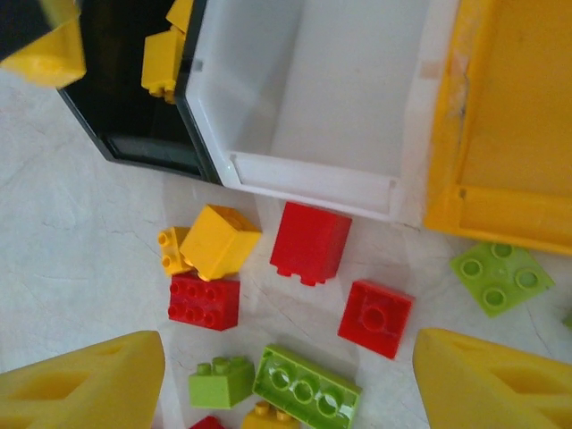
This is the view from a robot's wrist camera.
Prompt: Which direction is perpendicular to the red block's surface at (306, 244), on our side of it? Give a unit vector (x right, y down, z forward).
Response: [-0.45, -0.09, -0.89]

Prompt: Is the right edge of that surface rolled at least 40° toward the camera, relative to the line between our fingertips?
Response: no

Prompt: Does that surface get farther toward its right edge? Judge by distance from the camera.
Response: no

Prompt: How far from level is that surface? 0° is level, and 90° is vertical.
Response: 1°

